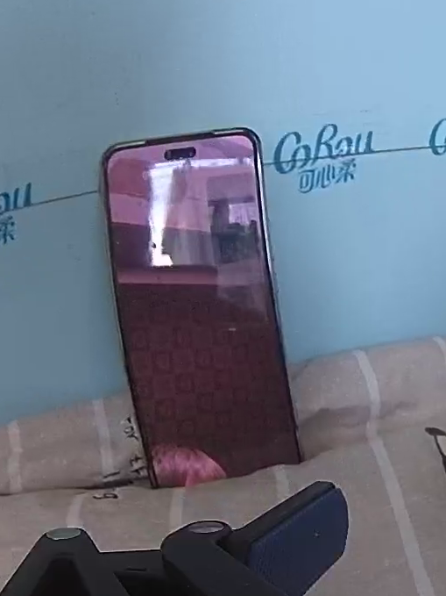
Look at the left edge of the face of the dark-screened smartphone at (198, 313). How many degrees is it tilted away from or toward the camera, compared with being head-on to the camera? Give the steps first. Normal (right, down, forward): (0.06, 0.01, -1.00)
Result: toward by 1°
